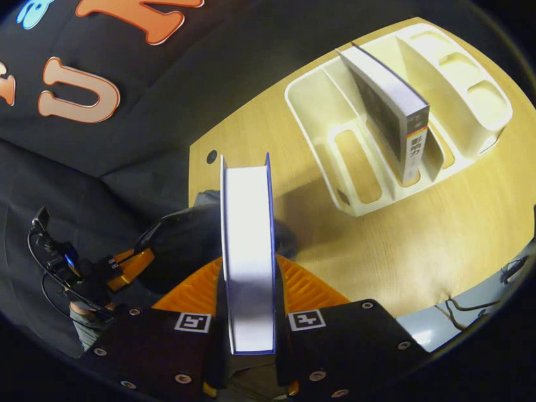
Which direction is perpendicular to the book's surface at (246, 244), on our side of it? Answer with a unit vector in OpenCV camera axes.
[0.06, -0.18, -0.98]
